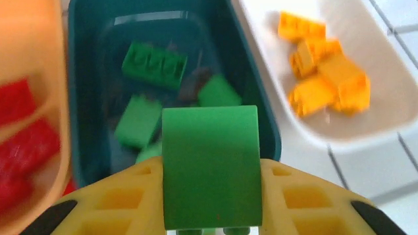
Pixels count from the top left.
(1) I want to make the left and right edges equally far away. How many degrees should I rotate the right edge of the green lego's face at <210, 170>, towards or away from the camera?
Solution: Turn it 1 degree towards the camera
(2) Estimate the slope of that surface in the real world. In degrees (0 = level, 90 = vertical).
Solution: 21 degrees
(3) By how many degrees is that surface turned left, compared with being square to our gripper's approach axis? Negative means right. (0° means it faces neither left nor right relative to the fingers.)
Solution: -1
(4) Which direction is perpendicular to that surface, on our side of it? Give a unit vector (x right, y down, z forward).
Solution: [0.01, -0.01, -1.00]
